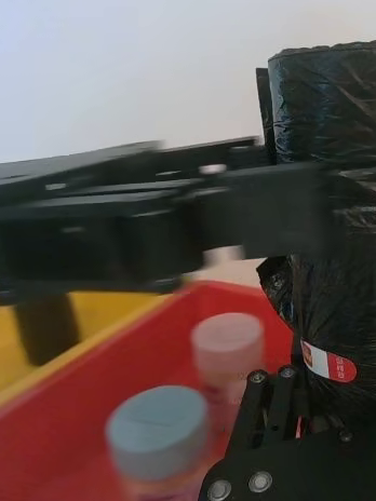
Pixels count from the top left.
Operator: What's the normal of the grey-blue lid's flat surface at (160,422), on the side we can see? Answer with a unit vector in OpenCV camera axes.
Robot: x=-0.12, y=-0.84, z=-0.53
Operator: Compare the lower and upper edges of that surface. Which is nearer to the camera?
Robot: Lower
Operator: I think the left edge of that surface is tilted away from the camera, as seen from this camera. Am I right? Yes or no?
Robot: Yes
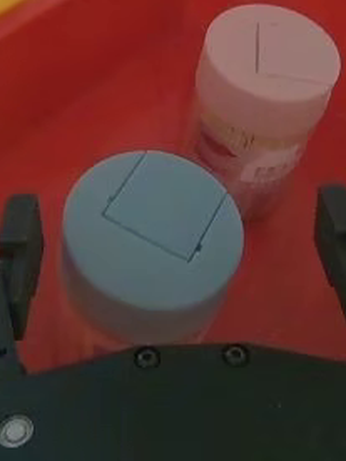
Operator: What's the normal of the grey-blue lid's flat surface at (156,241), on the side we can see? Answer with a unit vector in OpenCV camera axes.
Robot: x=0.10, y=-0.51, z=-0.85
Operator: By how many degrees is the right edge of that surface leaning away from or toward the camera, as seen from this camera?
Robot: Away by 6 degrees
